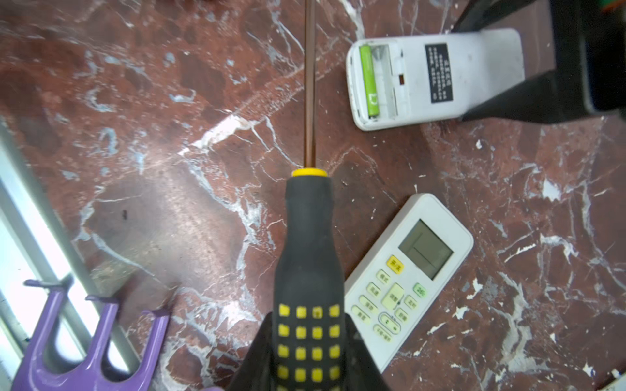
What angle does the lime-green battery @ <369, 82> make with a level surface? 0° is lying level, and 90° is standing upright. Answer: 1°
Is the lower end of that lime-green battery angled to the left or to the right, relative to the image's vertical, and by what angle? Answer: 8° to the right
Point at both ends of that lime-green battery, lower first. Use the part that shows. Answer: <374, 116> and <364, 45>
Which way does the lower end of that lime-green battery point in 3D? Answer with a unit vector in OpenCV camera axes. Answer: (0.16, 0.99, 0.04)
